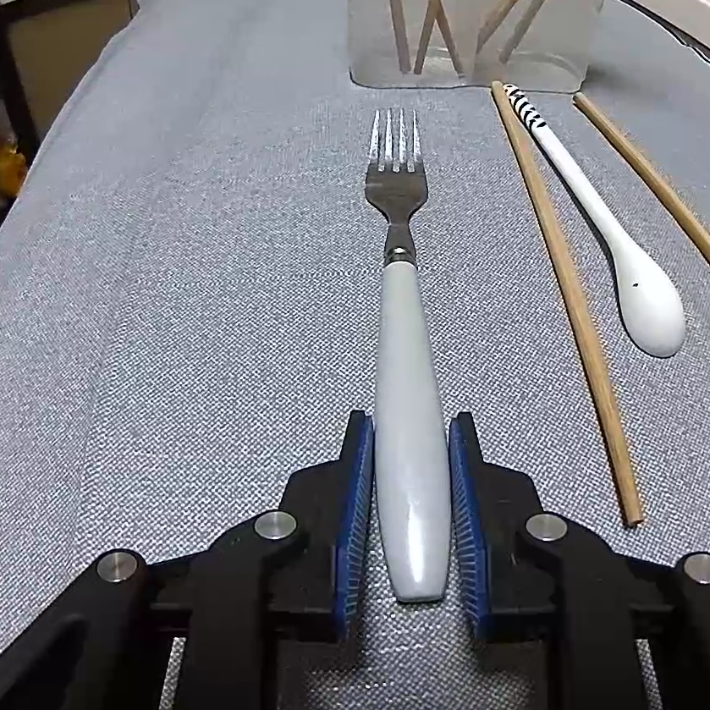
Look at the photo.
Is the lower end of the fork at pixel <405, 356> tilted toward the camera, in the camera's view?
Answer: yes
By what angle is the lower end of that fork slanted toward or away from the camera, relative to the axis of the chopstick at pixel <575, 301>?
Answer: 3 degrees toward the camera
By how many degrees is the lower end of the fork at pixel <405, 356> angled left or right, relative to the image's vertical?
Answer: 3 degrees right
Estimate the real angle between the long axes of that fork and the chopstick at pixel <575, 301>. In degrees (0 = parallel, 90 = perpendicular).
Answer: 3 degrees
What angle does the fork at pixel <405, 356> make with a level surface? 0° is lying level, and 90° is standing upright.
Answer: 4 degrees
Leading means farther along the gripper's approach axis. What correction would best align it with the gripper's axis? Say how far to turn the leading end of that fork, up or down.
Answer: turn it 28 degrees down
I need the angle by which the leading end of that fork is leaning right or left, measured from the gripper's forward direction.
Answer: 3 degrees left
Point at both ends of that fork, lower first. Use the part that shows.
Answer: <417, 601> and <394, 110>
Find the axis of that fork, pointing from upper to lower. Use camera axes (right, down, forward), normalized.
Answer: [-0.03, 0.76, -0.65]
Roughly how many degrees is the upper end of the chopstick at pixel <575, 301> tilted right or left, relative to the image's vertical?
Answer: 18 degrees left
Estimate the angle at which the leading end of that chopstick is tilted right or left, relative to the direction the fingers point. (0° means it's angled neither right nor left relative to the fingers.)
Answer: 2 degrees left
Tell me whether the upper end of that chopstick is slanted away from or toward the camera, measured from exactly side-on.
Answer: away from the camera
